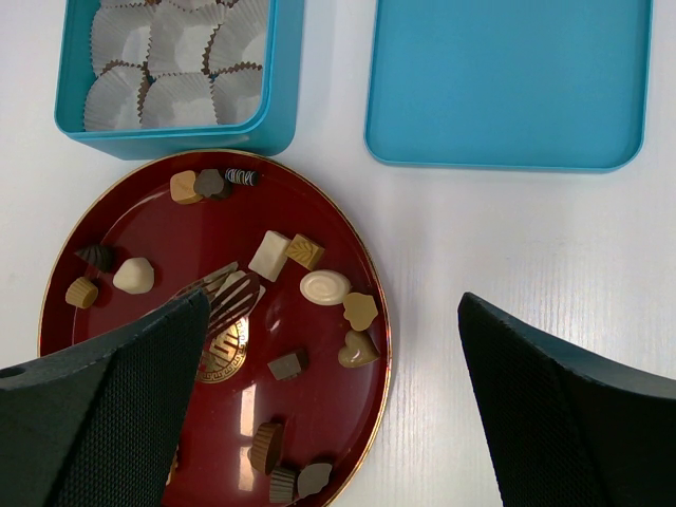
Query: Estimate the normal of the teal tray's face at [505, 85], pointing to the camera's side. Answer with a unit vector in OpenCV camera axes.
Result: x=-0.25, y=-0.09, z=-0.97
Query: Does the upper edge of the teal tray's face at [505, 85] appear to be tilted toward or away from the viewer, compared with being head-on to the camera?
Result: away
